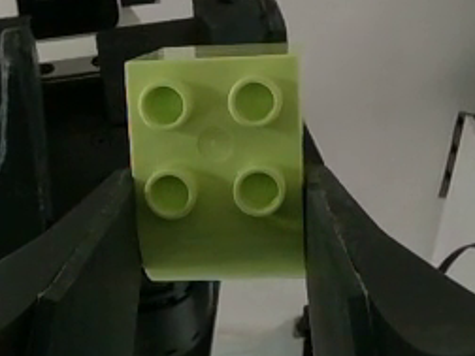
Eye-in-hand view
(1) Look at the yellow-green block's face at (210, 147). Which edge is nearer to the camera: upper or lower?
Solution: upper
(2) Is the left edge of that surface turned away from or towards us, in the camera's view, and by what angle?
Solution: 7° away
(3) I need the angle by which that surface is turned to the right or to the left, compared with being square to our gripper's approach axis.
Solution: 4° left
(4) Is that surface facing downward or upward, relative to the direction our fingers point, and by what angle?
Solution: 45° up
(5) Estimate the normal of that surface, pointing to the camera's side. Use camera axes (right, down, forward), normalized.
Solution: x=-0.08, y=0.21, z=-0.98
